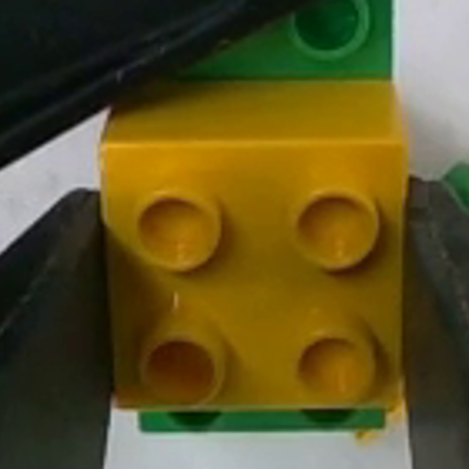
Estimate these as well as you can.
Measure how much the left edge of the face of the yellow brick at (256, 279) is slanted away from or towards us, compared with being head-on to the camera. 1° away from us
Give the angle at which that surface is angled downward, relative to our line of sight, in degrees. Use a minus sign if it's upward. 20
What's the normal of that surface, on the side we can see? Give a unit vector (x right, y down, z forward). (-0.03, 0.32, -0.95)
